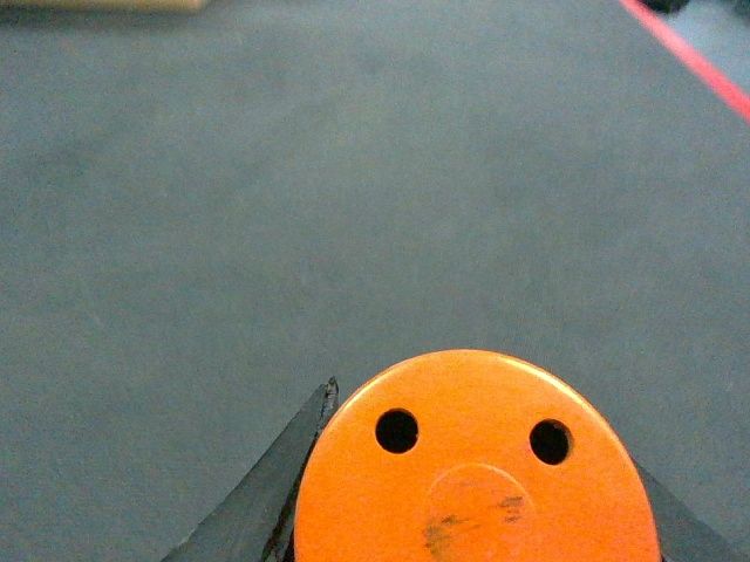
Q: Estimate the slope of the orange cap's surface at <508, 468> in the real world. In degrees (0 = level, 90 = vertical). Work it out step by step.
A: Normal (right, down, forward): (-0.02, -0.34, -0.94)
Up: (0.00, -0.71, -0.70)
Result: 25 degrees
